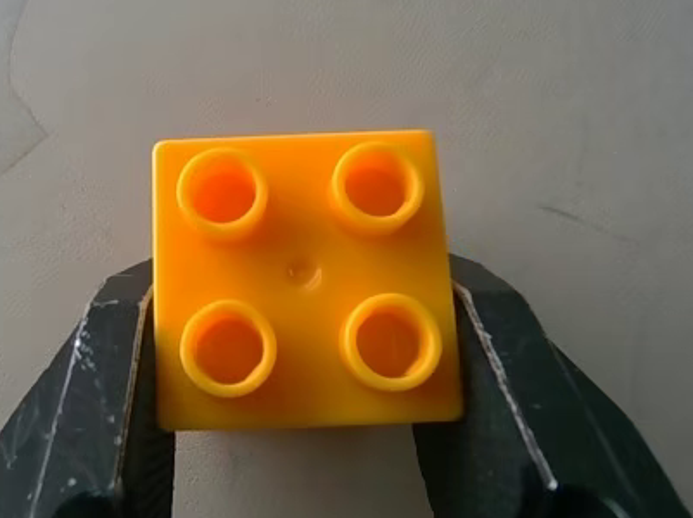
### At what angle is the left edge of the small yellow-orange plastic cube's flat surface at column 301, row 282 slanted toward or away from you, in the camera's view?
Toward me by 4°

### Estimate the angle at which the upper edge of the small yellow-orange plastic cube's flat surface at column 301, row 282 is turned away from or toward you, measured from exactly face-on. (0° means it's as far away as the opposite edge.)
Away from me by 13°

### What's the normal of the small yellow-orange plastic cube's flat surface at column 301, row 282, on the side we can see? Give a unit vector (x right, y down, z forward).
[0.12, -0.25, -0.96]

